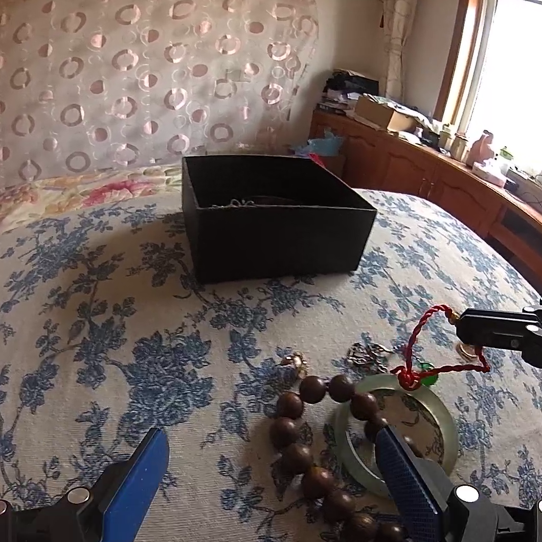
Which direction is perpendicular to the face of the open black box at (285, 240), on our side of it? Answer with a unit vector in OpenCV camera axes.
[0.30, 0.59, -0.75]

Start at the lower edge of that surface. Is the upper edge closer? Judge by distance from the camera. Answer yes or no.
yes

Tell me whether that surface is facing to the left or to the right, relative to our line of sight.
right

